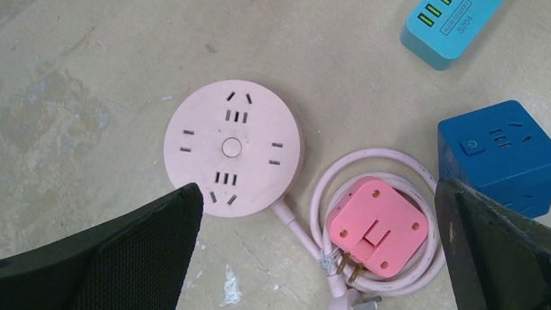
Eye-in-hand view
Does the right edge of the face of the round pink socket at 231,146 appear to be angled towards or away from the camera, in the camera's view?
towards
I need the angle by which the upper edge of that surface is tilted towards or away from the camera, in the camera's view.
away by 4°
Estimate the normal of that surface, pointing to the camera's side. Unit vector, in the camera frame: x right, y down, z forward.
x=-0.18, y=-0.04, z=-0.98
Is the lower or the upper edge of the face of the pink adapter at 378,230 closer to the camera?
upper
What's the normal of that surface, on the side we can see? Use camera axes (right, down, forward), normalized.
x=0.02, y=0.15, z=-0.99
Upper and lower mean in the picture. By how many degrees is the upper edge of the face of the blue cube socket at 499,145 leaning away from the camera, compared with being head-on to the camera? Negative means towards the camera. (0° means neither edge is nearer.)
41
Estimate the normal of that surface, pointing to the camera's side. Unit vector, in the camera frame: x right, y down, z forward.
x=-0.32, y=-0.64, z=-0.70
